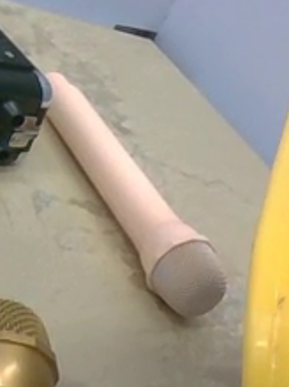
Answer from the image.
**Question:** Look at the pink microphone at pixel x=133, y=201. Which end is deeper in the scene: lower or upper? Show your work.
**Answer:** Ends: lower x=210, y=309; upper x=43, y=77
Axis, upper to lower (right, down, forward): (0.42, 0.57, -0.70)
Result: The upper end

